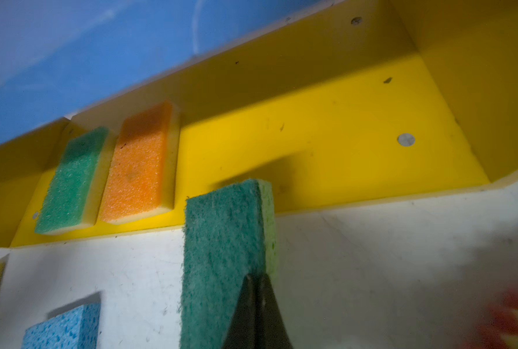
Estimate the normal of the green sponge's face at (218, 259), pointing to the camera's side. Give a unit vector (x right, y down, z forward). x=-0.54, y=-0.25, z=-0.80
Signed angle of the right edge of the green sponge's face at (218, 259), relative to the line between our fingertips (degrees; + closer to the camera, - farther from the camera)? 34
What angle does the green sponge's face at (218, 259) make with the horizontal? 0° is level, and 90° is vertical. 14 deg
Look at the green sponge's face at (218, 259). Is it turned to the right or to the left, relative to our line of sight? left
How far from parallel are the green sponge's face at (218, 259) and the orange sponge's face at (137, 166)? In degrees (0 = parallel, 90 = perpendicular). 14 deg
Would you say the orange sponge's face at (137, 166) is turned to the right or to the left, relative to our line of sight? left
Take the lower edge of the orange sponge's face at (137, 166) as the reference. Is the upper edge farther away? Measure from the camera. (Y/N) Y
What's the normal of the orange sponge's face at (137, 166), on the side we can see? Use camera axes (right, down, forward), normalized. x=-0.33, y=-0.37, z=-0.87
